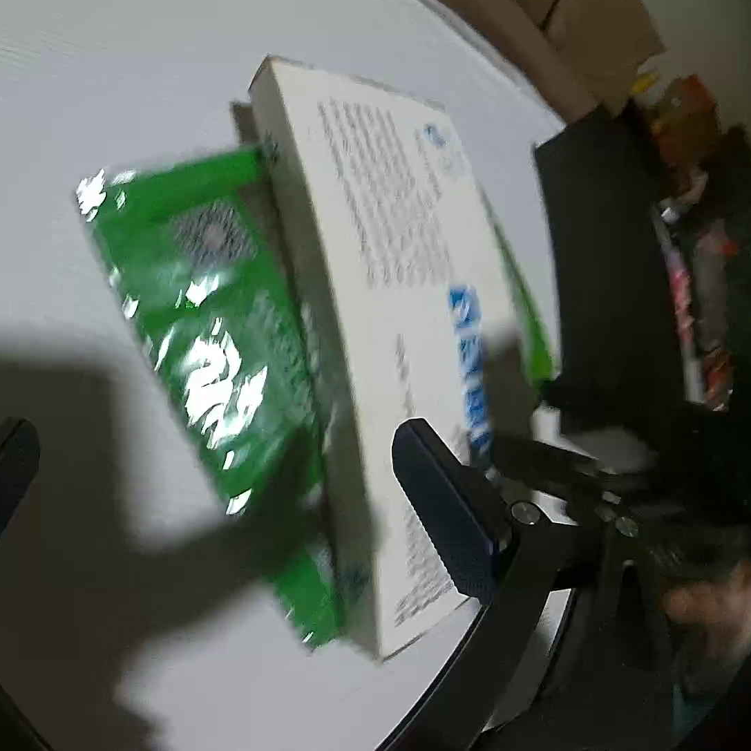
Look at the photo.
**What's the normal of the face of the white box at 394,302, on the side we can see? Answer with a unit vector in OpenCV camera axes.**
x=0.68, y=-0.08, z=-0.73

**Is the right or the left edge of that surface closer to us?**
The left edge

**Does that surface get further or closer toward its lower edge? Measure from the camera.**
Closer

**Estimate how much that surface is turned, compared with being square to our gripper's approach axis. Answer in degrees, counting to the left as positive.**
-23

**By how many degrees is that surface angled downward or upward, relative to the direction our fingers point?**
29 degrees upward

